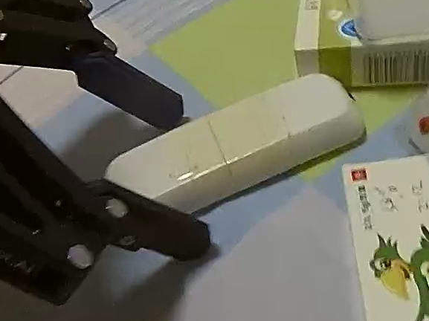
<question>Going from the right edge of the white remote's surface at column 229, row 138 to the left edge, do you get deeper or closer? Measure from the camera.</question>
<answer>deeper</answer>
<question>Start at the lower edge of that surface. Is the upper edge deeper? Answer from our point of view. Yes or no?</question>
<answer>yes</answer>
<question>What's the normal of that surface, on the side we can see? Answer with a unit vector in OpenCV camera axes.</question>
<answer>[-0.27, -0.65, -0.71]</answer>
